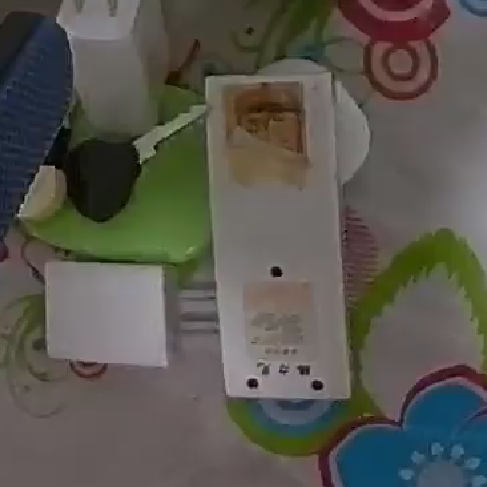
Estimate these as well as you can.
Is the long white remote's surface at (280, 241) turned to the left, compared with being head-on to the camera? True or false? True.
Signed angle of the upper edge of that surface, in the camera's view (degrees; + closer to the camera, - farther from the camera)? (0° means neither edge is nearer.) 12
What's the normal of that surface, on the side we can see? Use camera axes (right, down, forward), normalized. x=-0.24, y=0.21, z=-0.95
